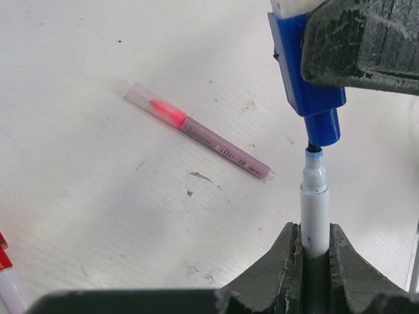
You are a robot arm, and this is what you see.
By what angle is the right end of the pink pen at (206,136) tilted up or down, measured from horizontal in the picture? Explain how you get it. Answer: Ends: right (272,178); left (129,88)
Result: Down by 32 deg.
